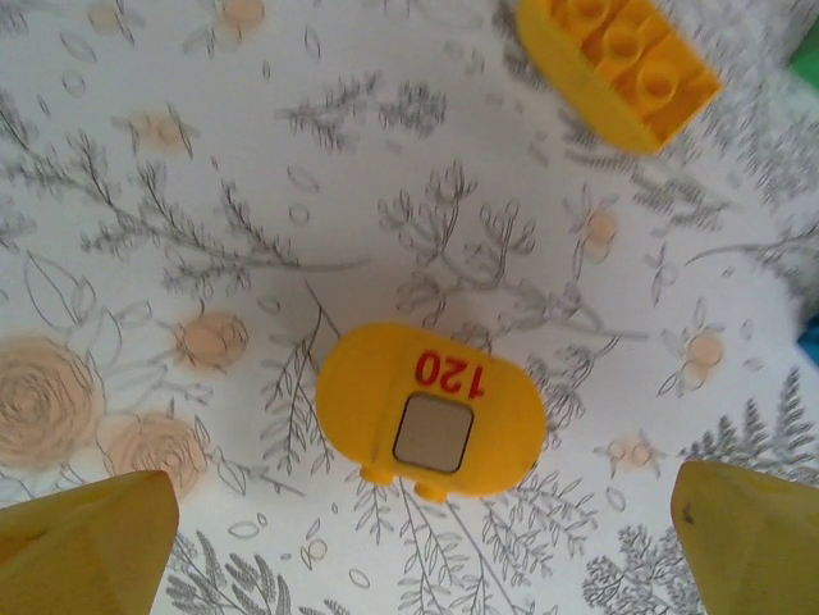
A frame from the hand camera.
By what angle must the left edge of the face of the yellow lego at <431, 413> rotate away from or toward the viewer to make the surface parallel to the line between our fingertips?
Turn it 4 degrees away from the viewer.
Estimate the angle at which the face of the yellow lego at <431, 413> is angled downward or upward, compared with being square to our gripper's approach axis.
31 degrees up.
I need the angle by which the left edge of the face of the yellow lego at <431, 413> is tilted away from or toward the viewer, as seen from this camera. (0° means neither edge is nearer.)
6 degrees toward.
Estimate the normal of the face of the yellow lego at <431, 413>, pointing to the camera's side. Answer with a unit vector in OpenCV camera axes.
x=0.05, y=-0.10, z=-0.99
